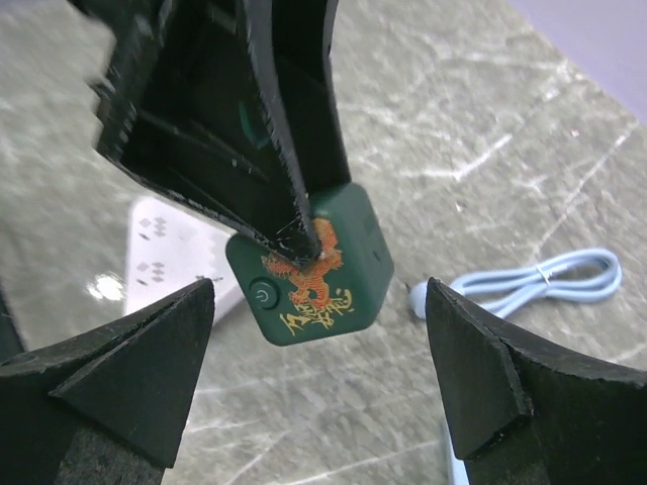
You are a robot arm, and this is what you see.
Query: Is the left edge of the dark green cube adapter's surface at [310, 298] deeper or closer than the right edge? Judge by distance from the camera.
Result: deeper
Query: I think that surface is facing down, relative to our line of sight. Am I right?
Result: yes
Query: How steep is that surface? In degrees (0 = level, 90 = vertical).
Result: 47 deg
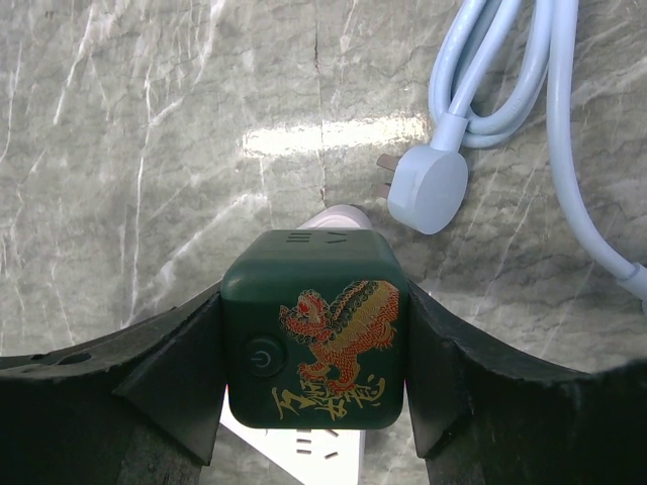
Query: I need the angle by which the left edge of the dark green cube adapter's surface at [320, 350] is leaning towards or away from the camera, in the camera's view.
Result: 3 deg away
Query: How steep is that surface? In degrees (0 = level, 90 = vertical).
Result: 19 deg
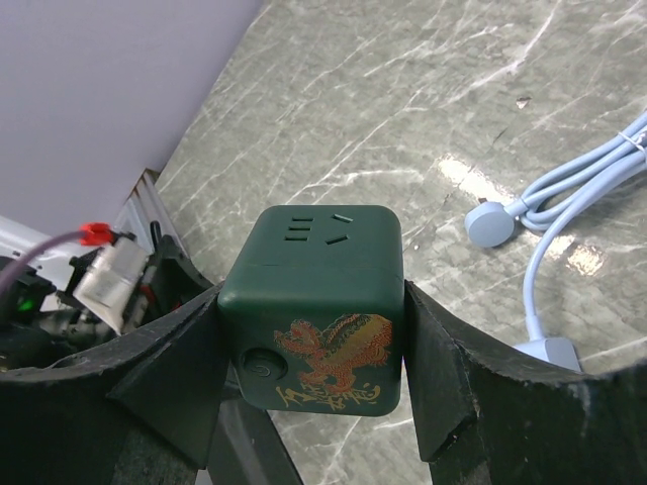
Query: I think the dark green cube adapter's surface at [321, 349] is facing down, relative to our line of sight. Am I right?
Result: yes
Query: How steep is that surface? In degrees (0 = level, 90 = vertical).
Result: 55 deg
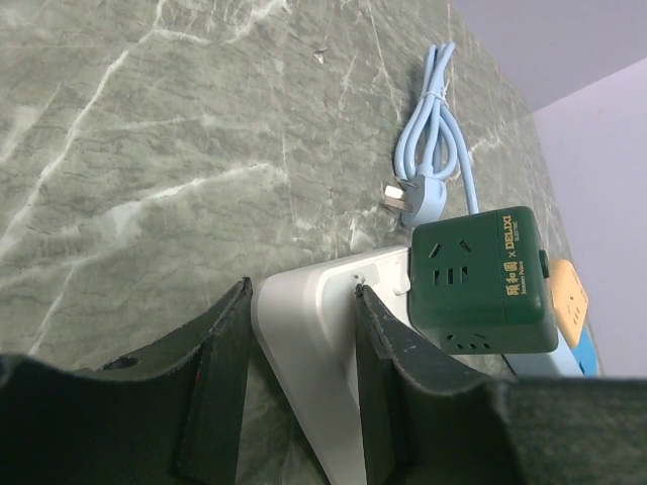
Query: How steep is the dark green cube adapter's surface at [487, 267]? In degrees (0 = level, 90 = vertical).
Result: 69 deg
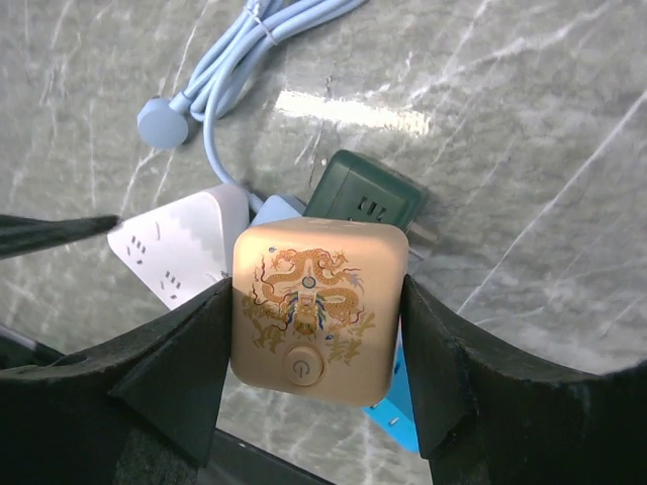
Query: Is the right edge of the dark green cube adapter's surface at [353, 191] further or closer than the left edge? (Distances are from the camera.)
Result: closer
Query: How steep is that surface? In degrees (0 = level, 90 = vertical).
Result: 1 deg
